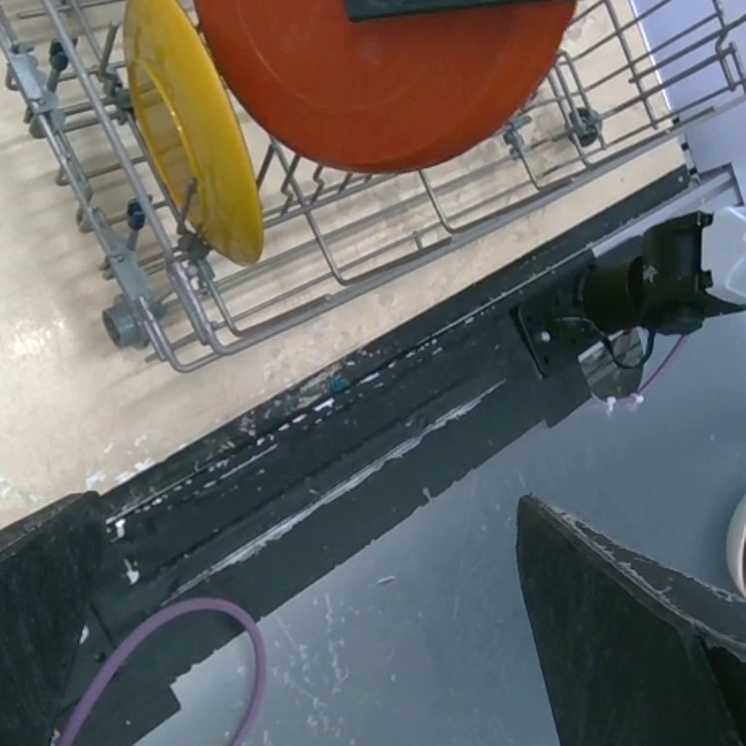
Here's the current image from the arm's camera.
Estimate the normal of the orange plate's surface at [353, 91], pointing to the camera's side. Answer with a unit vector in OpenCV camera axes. x=-0.49, y=0.42, z=-0.76
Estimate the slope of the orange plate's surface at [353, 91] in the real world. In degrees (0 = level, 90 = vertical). 70 deg
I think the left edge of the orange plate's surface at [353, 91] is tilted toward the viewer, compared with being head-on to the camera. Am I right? nope
